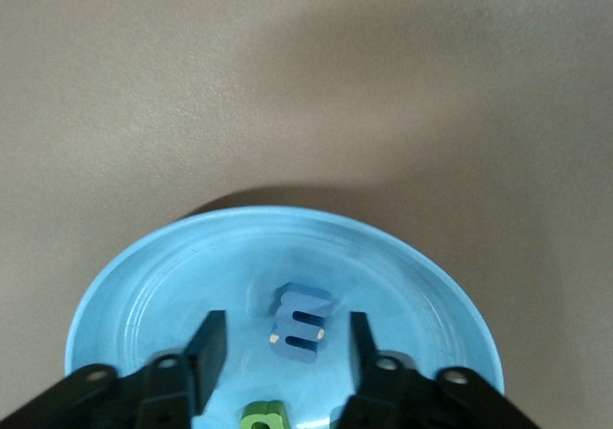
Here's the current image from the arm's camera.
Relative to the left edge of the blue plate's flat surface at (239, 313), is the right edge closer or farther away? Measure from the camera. Closer
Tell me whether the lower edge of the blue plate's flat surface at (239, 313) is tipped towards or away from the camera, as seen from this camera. Away
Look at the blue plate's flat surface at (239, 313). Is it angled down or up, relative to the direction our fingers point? Down
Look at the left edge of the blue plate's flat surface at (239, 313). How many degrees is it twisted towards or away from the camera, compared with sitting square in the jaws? Away by 4 deg
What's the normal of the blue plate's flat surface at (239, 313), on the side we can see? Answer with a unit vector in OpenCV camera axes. [-0.07, 0.35, -0.93]
